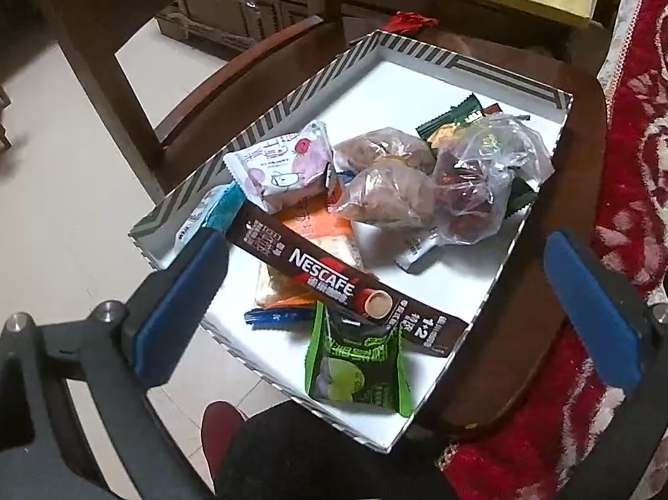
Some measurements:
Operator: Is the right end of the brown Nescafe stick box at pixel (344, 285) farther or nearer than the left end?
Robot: Farther.
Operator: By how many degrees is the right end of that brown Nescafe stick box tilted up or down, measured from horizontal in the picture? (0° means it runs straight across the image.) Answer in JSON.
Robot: {"direction": "down", "degrees": 29}
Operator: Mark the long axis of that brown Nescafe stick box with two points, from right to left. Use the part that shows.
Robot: (460, 341) and (234, 217)
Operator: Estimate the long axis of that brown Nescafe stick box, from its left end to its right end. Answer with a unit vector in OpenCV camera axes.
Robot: [0.86, 0.51, 0.09]
